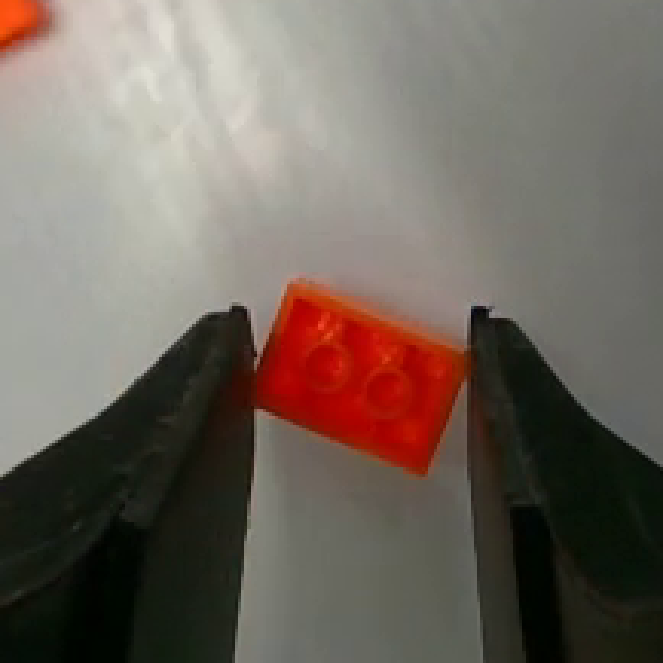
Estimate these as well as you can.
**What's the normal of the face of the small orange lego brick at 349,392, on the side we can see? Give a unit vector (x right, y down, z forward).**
(-0.06, 0.09, -0.99)

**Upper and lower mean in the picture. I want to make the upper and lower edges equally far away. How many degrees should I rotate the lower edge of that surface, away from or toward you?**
turn it toward me by 8 degrees

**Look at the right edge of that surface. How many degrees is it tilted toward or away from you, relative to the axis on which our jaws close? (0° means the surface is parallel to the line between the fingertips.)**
away from me by 1 degree

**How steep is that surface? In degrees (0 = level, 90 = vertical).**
5 degrees

